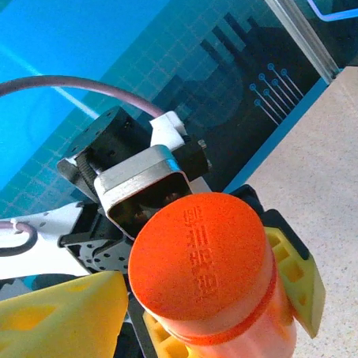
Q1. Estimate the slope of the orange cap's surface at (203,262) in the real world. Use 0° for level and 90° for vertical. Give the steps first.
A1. Normal (right, down, forward): [-0.27, -0.61, -0.74]
Up: [-0.74, -0.56, -0.36]
Result: 36 degrees.

